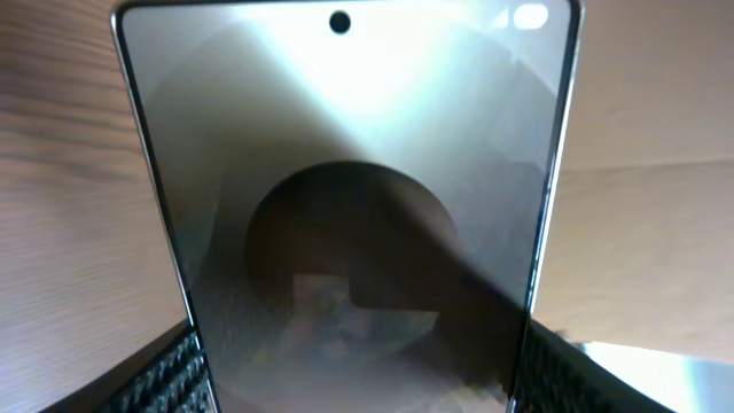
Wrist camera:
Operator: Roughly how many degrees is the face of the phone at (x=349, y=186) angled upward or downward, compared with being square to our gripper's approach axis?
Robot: upward by 5°
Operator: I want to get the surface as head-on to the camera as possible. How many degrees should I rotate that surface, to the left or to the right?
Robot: turn it to the right by 4°
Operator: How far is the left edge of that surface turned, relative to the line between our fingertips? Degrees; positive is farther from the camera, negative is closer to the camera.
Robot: 1
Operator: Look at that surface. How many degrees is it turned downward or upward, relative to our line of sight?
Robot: downward by 18°
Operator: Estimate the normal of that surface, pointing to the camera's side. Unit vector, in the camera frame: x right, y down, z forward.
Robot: [-0.02, 0.36, -0.93]
